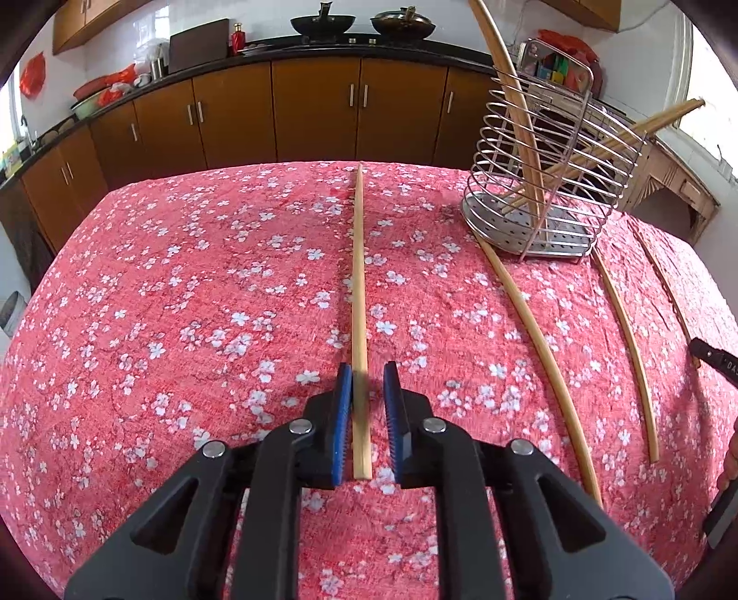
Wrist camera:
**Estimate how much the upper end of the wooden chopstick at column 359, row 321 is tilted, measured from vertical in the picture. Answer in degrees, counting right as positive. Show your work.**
Ends: upper column 358, row 163; lower column 362, row 479
Result: -1

